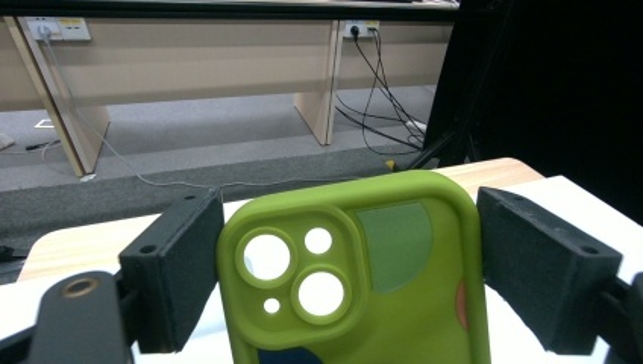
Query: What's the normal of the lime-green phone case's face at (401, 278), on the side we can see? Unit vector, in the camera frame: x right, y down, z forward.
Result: x=0.01, y=0.10, z=-0.99
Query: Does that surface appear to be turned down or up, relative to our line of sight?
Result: Down
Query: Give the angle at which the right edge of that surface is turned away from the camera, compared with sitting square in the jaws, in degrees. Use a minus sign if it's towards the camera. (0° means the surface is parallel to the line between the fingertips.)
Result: 1
